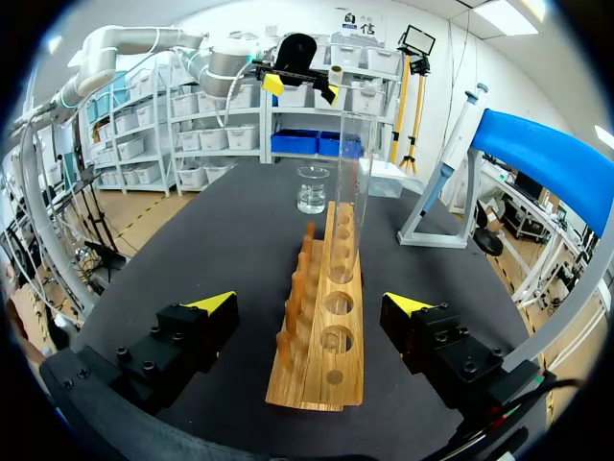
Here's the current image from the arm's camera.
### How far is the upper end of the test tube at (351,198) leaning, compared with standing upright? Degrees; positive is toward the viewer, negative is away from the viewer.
-4

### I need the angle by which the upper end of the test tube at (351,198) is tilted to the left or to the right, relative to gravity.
left by 2°

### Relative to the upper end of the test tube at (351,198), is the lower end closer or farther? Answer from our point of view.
farther

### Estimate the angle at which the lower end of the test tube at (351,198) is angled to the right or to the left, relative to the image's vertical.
left by 7°

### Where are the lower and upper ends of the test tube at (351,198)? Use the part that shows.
(339,283) and (359,113)

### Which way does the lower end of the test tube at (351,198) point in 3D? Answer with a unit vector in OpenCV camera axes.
x=-0.02, y=0.86, z=0.51

